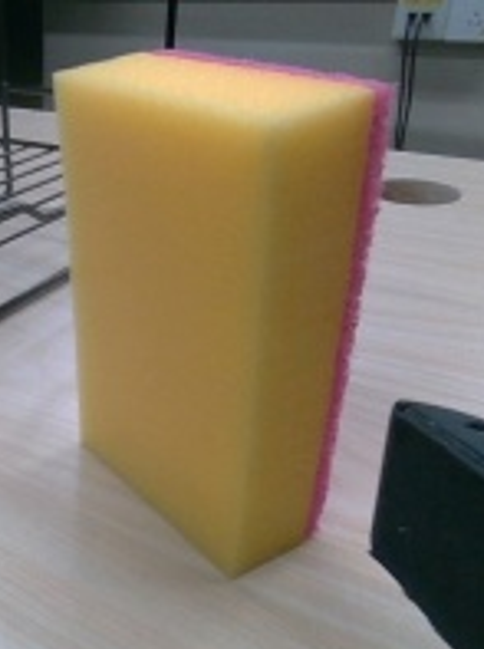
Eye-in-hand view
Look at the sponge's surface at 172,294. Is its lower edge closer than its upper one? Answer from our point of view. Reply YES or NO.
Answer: NO
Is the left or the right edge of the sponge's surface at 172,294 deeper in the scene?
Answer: the left edge
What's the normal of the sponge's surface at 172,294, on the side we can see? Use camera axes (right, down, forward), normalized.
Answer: x=-0.72, y=0.29, z=-0.63
